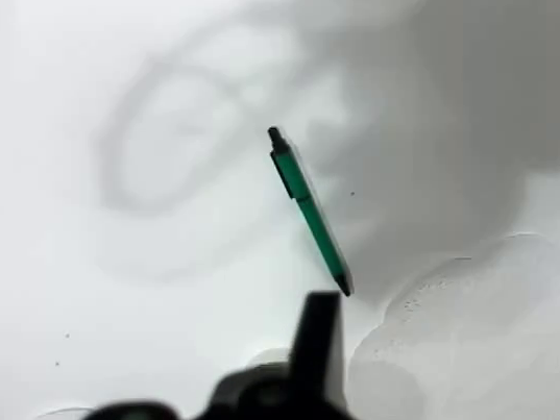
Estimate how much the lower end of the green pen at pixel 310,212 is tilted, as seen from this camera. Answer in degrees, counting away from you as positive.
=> 23
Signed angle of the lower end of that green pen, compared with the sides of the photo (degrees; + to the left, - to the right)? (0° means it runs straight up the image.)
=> -26
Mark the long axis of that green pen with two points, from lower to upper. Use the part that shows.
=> 350,295 and 269,127
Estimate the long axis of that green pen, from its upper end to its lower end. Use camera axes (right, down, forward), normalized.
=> [0.41, 0.83, 0.37]
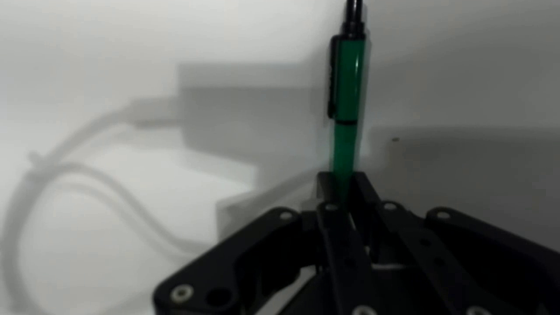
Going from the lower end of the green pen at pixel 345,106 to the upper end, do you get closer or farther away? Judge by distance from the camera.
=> closer
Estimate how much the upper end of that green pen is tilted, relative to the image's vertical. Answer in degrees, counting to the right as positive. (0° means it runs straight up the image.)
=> 3
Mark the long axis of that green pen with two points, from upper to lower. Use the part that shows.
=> 350,0 and 341,203
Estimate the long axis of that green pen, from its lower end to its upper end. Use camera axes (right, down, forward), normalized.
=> [-0.04, -0.92, -0.38]
